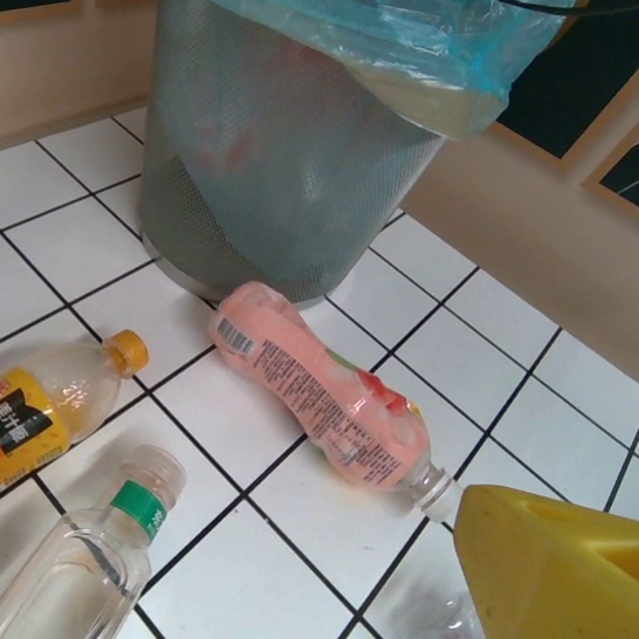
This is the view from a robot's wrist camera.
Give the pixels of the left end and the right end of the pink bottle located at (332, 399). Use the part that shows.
(228, 296) and (451, 517)
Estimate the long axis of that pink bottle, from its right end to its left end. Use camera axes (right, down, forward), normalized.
(-0.71, -0.68, 0.15)
